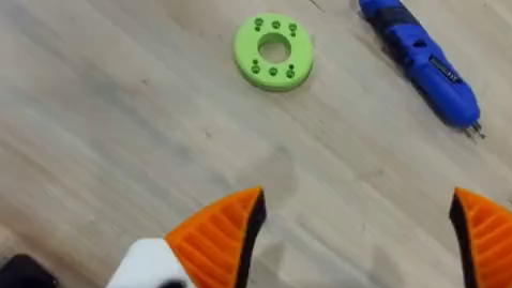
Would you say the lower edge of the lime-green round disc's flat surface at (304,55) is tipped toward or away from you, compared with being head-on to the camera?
toward me
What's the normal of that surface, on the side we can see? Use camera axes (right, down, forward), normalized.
x=-0.01, y=-0.25, z=-0.97
